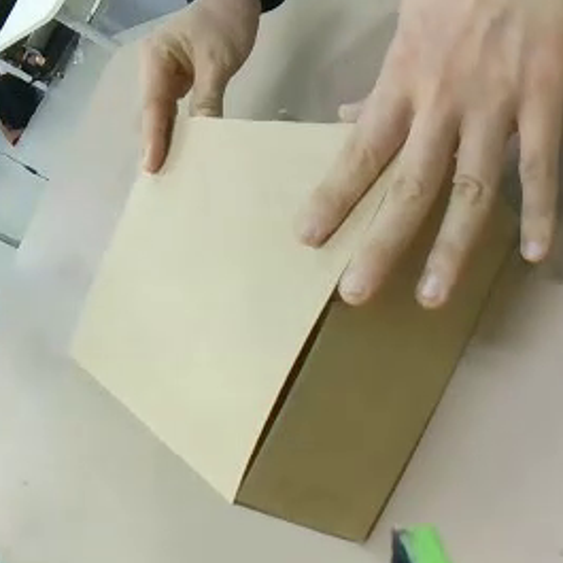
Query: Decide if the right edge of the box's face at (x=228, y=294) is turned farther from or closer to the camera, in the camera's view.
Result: Closer to the camera.
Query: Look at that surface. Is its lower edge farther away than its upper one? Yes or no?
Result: No.
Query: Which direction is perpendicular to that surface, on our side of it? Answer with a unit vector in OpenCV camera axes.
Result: x=-0.71, y=-0.38, z=-0.59
